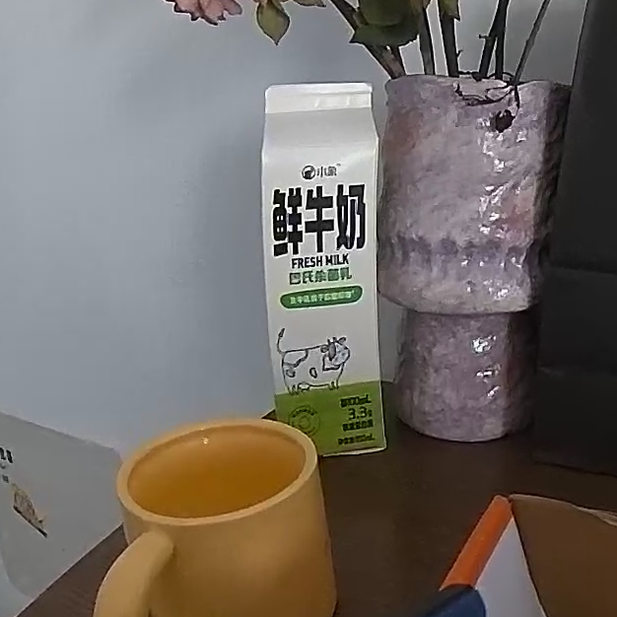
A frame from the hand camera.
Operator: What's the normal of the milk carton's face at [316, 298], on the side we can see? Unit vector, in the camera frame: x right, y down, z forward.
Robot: (0.07, 0.24, -0.97)
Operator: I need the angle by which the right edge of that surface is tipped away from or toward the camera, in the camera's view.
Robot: Away from the camera by 5°.
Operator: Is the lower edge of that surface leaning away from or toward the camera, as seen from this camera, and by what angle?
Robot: Away from the camera by 13°.
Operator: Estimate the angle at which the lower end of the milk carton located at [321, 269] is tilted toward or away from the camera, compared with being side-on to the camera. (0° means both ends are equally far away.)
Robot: Away from the camera by 11°.
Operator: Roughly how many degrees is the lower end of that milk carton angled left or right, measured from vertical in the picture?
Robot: 0°.
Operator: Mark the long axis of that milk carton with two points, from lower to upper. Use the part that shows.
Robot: [330, 456] and [329, 83]
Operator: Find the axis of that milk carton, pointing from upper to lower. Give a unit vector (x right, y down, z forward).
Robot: (0.04, 0.97, 0.23)
